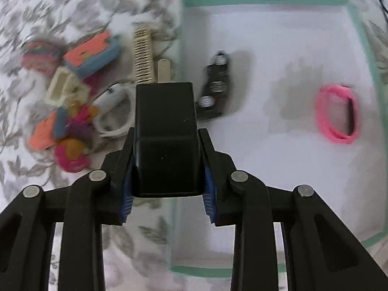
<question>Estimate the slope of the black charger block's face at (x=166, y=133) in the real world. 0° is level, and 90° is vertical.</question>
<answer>23°</answer>
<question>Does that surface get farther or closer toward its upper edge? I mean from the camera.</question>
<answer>farther</answer>
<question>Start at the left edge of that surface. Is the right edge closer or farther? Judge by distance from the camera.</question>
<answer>farther</answer>
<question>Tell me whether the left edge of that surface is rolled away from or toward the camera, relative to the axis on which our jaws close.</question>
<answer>toward</answer>
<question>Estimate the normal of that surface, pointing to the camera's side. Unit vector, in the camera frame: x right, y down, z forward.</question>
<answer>(0.28, -0.23, -0.93)</answer>
